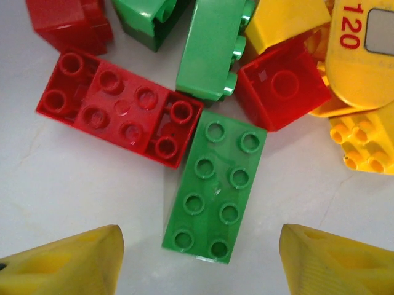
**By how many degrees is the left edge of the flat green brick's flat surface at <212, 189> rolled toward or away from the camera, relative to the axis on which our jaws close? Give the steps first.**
Normal (right, down, forward): x=0.07, y=-0.02, z=-1.00
Line between the fingertips: x=1.00, y=-0.02, z=-0.02
Result: 5 degrees toward

